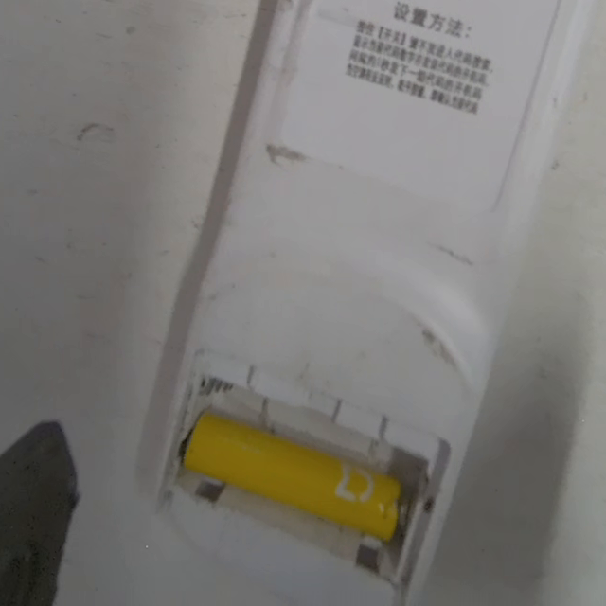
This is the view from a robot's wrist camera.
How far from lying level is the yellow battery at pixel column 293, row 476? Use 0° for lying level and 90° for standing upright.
2 deg
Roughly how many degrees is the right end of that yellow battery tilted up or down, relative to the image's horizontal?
down by 20 deg
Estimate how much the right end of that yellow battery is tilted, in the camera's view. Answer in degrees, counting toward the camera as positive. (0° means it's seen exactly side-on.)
2
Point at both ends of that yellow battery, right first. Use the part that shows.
column 399, row 515 and column 190, row 438
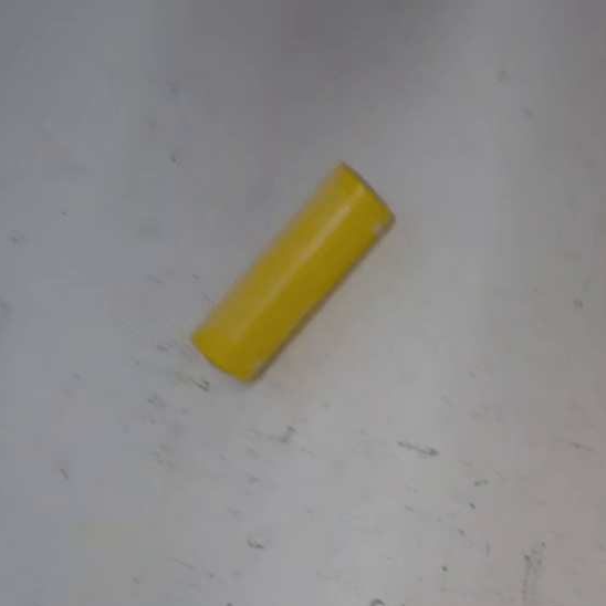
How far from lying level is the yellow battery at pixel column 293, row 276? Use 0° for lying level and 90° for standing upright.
2 deg
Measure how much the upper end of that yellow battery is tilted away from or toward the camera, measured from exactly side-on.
toward by 5 deg
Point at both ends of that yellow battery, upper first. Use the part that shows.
column 369, row 187 and column 216, row 366
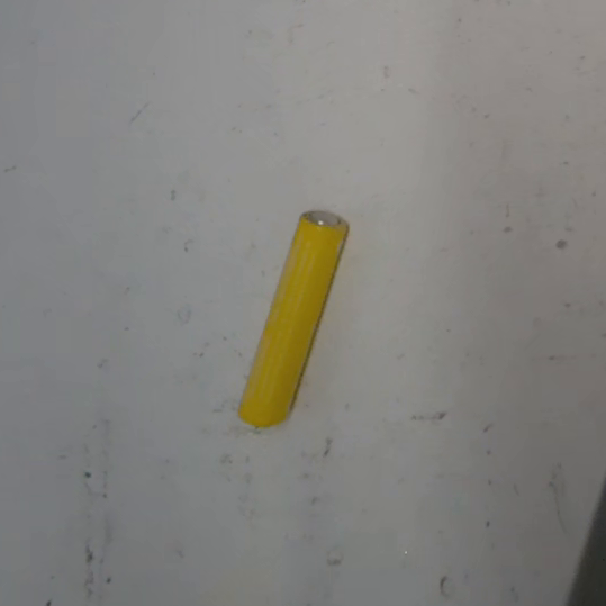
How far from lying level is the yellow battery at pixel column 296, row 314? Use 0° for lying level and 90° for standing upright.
2 deg
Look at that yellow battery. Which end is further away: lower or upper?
lower
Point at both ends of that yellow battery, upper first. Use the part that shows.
column 329, row 212 and column 261, row 427
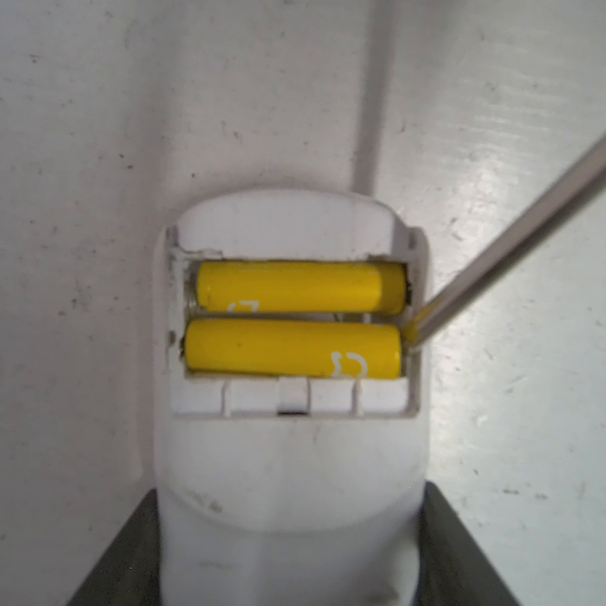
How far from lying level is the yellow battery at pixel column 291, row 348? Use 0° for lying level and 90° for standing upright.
3 deg
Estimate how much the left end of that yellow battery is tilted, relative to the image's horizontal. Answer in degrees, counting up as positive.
2
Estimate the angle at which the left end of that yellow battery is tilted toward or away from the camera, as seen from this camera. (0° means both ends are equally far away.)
away by 1 deg
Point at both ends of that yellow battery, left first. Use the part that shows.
column 184, row 345 and column 401, row 352
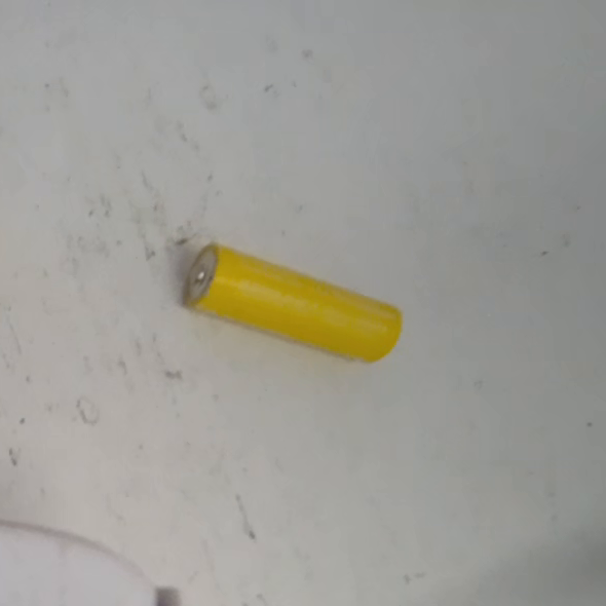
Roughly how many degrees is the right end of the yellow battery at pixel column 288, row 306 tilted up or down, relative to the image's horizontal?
down by 19 deg
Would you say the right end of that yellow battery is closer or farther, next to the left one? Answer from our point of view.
farther
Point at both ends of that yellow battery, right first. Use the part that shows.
column 395, row 342 and column 189, row 272
